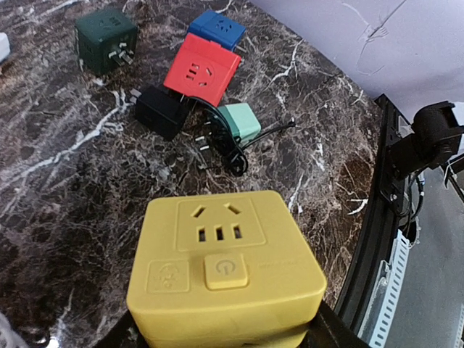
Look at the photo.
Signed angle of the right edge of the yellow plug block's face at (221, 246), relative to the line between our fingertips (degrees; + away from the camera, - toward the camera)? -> 0
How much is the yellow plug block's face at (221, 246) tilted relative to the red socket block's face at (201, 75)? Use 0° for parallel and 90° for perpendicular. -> 83 degrees
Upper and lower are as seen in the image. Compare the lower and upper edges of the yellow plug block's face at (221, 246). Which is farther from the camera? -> the upper edge
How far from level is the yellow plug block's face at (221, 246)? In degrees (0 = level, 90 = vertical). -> 43 degrees
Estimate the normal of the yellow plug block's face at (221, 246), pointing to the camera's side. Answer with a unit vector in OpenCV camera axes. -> x=-0.01, y=-0.88, z=-0.47
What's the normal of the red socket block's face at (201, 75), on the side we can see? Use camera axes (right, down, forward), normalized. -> x=0.03, y=0.35, z=-0.93
